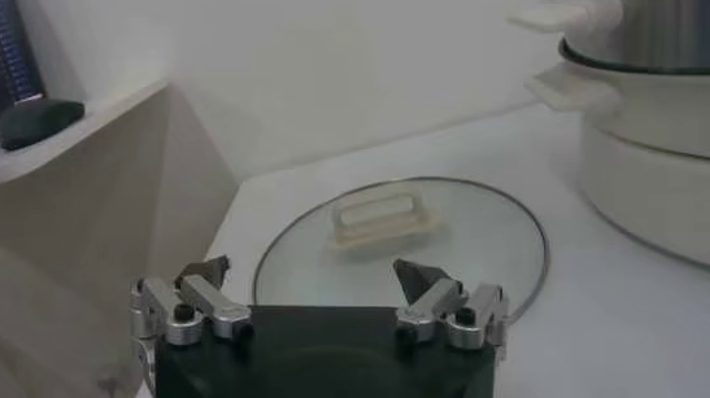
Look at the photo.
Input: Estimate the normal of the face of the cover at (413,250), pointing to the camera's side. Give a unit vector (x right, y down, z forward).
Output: [-0.23, -0.84, -0.49]
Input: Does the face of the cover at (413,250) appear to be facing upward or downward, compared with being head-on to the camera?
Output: Up.
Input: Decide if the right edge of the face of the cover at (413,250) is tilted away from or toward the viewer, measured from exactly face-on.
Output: Toward.
